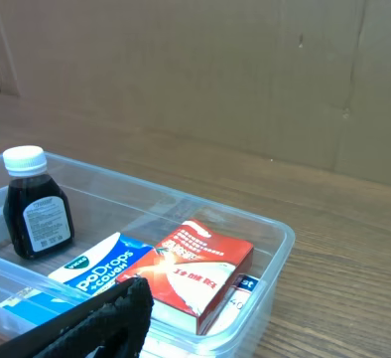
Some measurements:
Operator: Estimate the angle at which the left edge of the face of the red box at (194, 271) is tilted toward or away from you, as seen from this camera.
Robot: 4° toward me
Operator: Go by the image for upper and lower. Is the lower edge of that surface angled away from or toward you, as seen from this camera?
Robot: toward me
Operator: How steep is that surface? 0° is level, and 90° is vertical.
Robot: 7°
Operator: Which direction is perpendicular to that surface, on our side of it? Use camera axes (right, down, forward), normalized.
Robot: [0.08, -0.85, -0.51]
